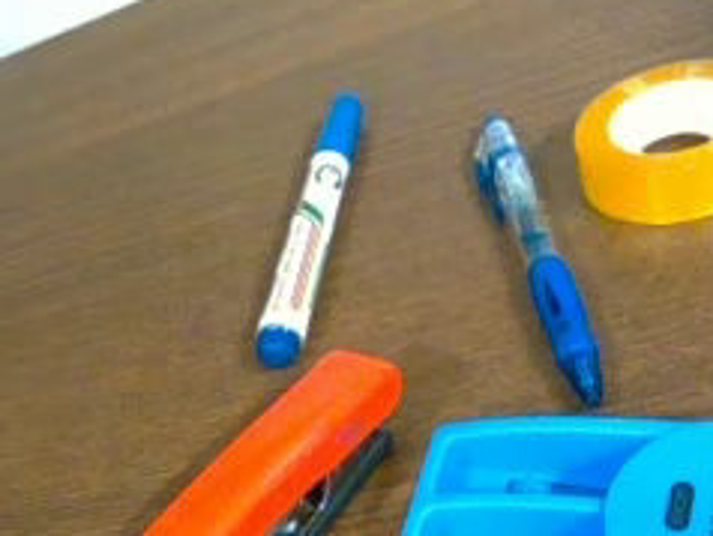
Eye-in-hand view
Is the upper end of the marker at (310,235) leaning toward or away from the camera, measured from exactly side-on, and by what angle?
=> 50 degrees away from the camera
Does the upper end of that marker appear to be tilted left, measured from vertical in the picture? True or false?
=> False
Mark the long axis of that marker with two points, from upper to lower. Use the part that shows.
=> (352,94) and (271,367)
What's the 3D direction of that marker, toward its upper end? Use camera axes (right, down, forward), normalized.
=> x=0.15, y=-0.66, z=0.74
